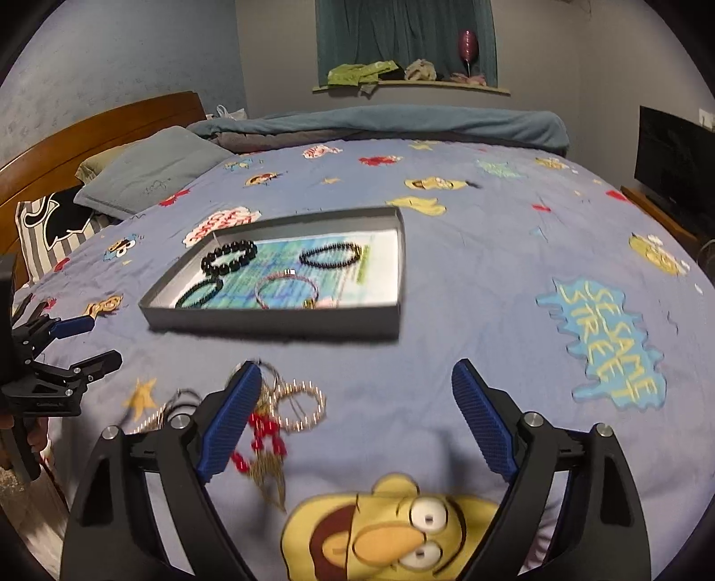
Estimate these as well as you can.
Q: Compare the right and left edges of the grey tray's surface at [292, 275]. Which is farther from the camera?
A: Left.
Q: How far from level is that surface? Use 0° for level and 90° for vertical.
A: 1°.
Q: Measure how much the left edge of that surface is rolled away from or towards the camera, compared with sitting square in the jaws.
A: Away by 8°.
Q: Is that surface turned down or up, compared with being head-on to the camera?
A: Up.
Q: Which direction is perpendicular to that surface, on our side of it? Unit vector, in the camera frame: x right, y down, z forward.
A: (-0.12, -0.77, -0.63)
